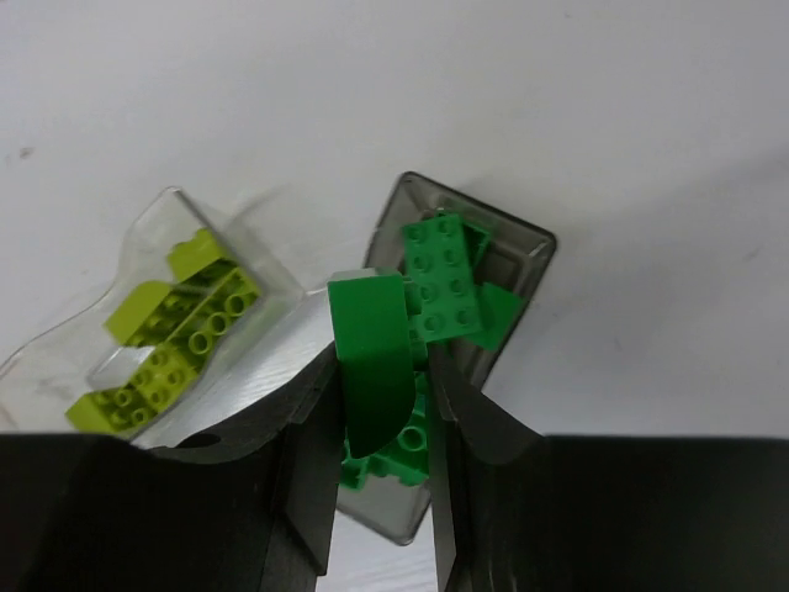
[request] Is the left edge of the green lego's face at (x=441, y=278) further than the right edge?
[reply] yes
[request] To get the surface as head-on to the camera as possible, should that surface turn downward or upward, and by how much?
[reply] turn it down by 13 degrees
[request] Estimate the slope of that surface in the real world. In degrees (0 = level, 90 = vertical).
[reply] 10 degrees
